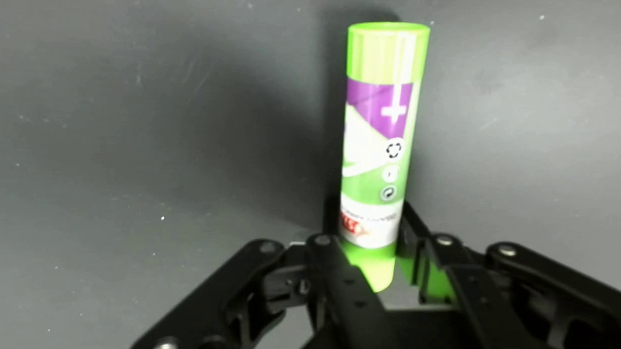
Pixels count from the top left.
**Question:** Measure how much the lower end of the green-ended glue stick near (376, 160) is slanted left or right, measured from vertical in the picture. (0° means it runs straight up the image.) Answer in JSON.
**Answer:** {"direction": "left", "degrees": 5}

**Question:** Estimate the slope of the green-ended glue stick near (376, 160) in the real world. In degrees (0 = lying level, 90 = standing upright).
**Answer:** 2°

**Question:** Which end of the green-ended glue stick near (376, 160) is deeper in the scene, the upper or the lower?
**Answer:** lower

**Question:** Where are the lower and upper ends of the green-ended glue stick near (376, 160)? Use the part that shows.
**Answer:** (364, 290) and (389, 22)

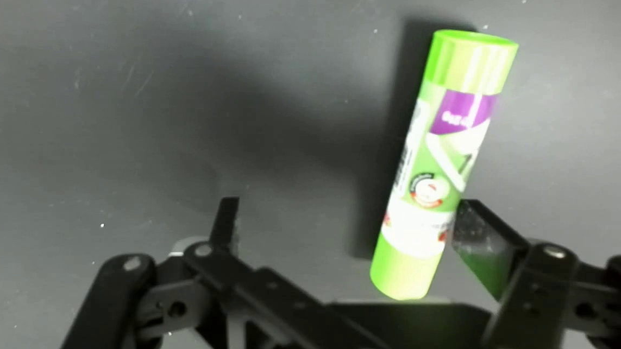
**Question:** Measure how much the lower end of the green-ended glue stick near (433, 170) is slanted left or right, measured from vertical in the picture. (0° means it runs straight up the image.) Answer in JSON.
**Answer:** {"direction": "left", "degrees": 18}

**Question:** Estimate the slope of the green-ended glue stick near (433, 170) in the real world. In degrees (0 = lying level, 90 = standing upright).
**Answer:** 1°

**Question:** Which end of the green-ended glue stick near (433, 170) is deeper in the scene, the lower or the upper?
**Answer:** lower

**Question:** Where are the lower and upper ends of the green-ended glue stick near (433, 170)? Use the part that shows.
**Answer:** (392, 297) and (478, 33)

